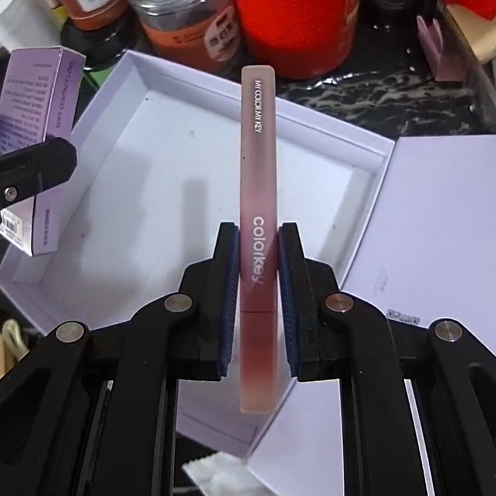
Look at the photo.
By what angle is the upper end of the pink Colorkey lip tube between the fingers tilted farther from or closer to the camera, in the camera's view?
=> farther by 2 degrees
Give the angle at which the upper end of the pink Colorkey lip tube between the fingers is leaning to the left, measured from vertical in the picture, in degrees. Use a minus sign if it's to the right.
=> 0
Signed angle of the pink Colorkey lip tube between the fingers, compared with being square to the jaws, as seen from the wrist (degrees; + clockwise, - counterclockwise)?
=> 0
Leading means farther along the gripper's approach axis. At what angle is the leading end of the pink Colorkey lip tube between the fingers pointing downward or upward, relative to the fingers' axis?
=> up by 57 degrees
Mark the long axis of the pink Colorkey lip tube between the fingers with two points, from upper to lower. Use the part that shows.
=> (259, 65) and (260, 415)
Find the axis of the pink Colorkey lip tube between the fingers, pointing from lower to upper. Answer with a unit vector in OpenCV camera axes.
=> x=0.00, y=-1.00, z=0.00
